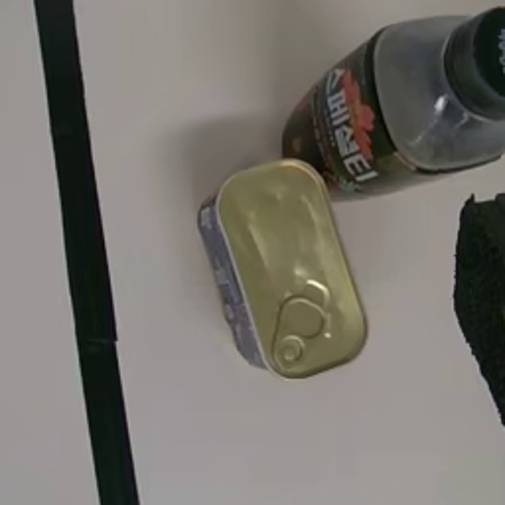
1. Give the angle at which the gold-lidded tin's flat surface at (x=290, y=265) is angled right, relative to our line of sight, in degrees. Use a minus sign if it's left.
18
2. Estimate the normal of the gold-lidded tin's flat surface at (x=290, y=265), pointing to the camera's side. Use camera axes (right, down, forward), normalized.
[0.26, -0.06, -0.96]
